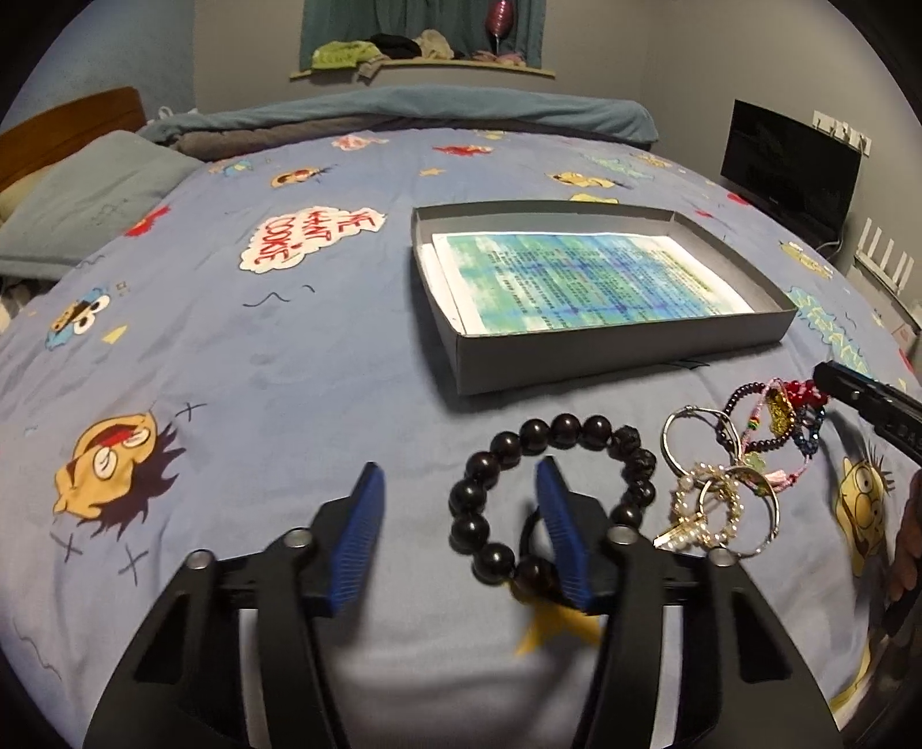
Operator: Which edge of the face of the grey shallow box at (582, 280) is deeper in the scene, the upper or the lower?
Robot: upper
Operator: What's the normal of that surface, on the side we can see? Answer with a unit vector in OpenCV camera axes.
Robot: (0.01, -0.69, -0.72)
